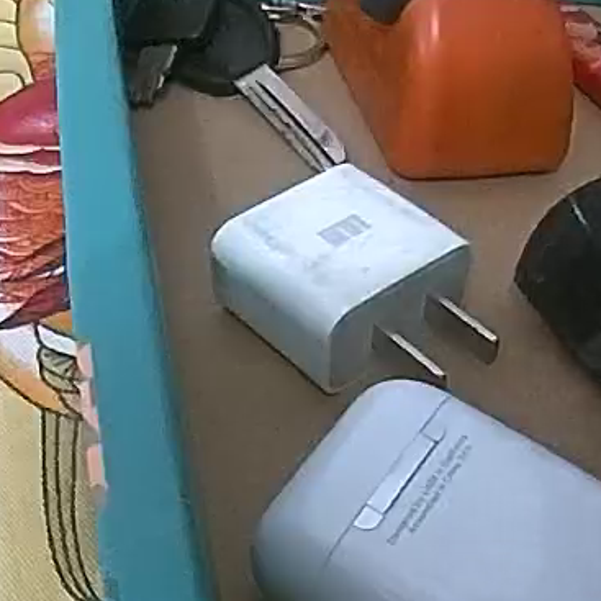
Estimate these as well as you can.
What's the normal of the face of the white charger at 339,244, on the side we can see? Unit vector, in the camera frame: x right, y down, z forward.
[0.02, -0.69, -0.73]
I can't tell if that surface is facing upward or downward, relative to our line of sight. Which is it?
up
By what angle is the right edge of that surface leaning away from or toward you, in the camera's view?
4° away
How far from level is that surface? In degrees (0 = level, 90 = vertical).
1°
